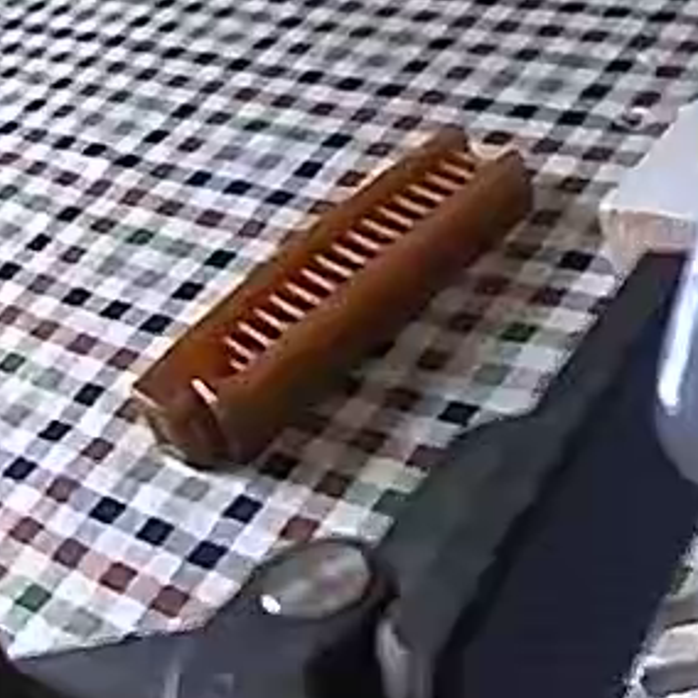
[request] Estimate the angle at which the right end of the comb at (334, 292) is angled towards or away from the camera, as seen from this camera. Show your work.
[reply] Ends: right (514, 142); left (158, 444)
Axis, left to right (right, down, forward): (0.70, -0.60, 0.39)
Result: 25° away from the camera
